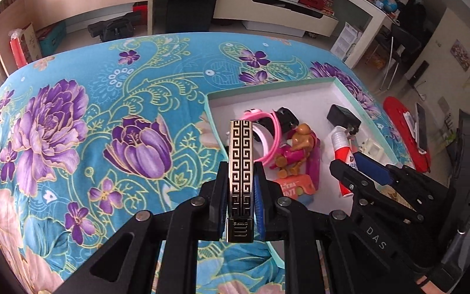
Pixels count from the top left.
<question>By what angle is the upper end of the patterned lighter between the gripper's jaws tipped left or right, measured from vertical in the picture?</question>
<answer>1 degree right</answer>
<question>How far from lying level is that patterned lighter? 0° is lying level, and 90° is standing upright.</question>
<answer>13 degrees</answer>
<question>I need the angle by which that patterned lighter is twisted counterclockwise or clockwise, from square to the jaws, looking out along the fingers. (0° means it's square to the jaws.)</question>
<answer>2 degrees clockwise</answer>
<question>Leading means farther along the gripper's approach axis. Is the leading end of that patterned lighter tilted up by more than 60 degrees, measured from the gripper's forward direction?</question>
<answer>no</answer>
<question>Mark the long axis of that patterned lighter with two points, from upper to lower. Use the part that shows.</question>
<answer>column 241, row 120 and column 239, row 242</answer>
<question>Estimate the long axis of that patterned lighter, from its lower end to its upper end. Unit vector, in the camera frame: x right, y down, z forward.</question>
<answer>[0.03, -0.97, 0.25]</answer>
